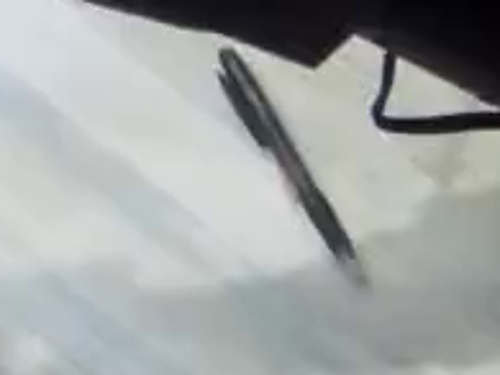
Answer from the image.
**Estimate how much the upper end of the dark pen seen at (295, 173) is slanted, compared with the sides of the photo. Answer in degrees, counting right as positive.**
-32

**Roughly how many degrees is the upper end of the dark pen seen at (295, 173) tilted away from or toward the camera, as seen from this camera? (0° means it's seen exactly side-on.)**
32° away

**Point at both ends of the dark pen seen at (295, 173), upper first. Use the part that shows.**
(218, 51) and (365, 283)

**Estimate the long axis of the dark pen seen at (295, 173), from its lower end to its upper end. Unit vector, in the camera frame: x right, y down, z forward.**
[-0.41, -0.75, 0.52]

